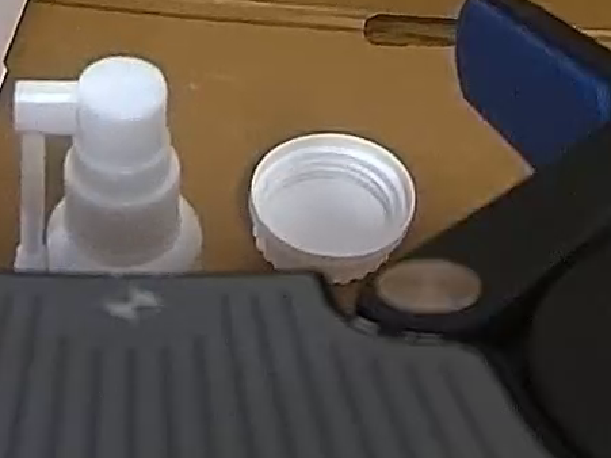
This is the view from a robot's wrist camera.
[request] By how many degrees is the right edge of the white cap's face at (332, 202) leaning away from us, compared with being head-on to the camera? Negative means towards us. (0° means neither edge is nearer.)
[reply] 10
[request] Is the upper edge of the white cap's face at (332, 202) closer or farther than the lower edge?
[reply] Farther
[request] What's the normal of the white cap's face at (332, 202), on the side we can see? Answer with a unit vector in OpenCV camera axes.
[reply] x=0.14, y=-0.46, z=-0.88
